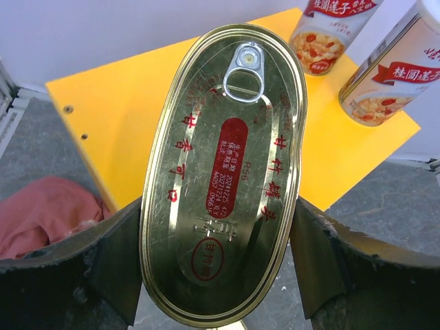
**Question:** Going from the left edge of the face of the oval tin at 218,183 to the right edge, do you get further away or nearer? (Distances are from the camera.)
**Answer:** further away

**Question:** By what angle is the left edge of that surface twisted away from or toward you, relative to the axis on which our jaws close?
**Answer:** 10 deg toward

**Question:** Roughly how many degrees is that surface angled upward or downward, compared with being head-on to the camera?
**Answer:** 3 deg up

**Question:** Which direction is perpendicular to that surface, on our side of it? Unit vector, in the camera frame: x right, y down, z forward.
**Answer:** x=0.15, y=-0.12, z=-0.98

